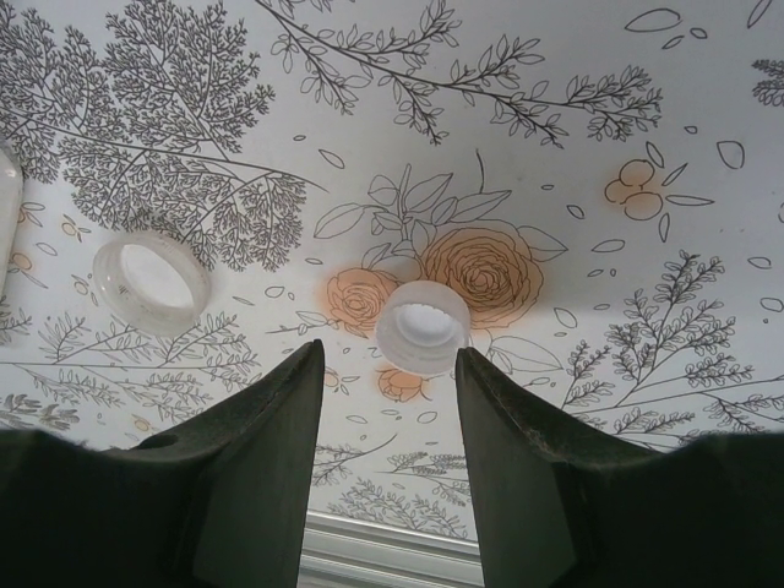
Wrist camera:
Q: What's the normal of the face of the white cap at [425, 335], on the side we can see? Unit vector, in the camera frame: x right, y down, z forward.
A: (-0.10, 0.22, -0.97)
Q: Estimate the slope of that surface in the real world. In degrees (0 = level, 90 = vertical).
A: 22°
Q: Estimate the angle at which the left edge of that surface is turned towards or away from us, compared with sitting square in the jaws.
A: Away by 6°
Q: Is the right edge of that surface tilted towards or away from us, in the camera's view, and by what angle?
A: Towards by 2°
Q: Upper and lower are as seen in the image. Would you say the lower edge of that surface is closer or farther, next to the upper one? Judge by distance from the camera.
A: Farther
